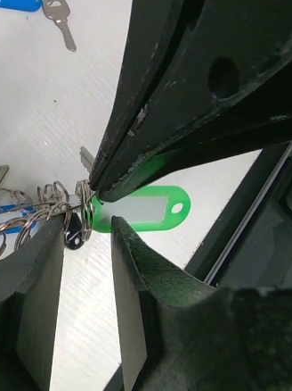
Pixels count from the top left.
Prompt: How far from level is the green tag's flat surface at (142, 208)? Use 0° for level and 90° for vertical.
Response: 26°

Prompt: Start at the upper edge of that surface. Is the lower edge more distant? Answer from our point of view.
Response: Yes

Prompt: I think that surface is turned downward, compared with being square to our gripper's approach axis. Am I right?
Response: No

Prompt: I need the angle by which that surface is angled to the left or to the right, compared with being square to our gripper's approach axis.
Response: 16° to the right

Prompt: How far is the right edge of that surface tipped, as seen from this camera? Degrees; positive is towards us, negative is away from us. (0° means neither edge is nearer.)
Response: -23

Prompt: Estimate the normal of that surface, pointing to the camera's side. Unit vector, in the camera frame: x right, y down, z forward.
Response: [0.38, 0.33, -0.87]

